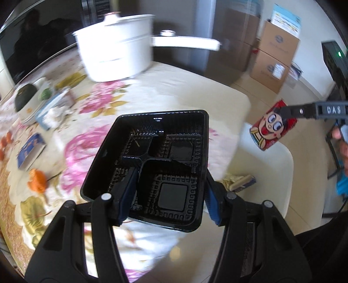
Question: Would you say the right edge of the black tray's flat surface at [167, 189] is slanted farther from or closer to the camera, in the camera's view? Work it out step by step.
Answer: Normal (right, down, forward): (-0.19, -0.62, -0.76)
Result: closer

